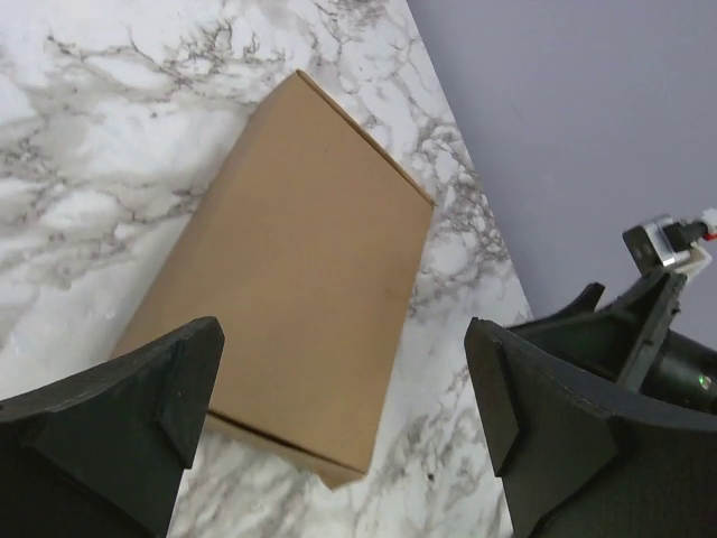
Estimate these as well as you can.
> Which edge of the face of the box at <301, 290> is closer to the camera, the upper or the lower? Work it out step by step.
Normal (right, down, forward): (0.68, -0.19, -0.71)
Result: The lower edge.
